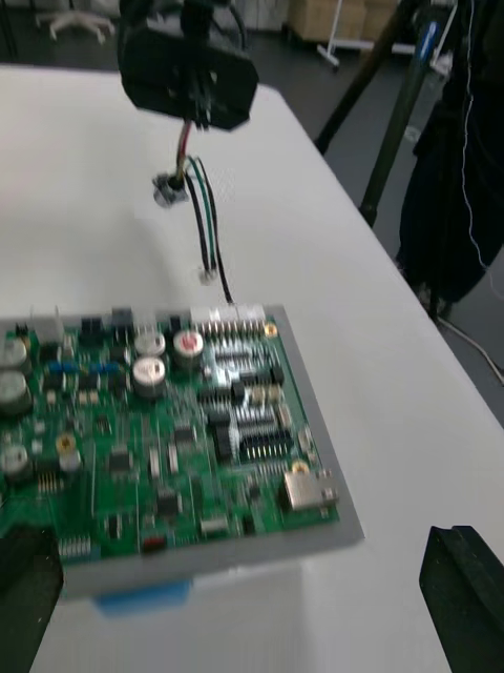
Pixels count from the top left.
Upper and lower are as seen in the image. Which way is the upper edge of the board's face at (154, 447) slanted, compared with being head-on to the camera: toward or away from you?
Away from me.
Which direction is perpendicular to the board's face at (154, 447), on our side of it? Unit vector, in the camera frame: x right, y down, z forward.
[0.13, -0.64, -0.75]
